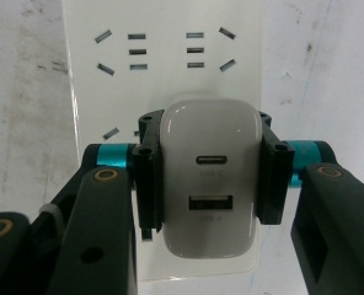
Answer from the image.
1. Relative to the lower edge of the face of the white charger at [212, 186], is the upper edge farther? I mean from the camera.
No.
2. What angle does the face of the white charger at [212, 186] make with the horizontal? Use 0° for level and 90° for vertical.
4 deg.
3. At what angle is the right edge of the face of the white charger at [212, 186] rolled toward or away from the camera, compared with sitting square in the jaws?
0 deg.
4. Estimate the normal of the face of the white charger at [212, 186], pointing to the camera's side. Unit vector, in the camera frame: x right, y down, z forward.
(0.01, 0.20, -0.98)
